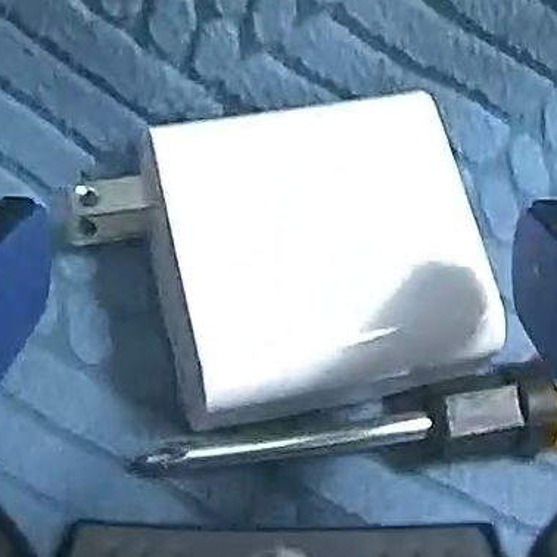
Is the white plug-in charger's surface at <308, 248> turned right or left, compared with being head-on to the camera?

Right.

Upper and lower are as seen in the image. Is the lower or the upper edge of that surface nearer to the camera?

Lower.

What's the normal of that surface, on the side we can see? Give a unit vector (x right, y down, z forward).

(0.17, -0.31, -0.93)

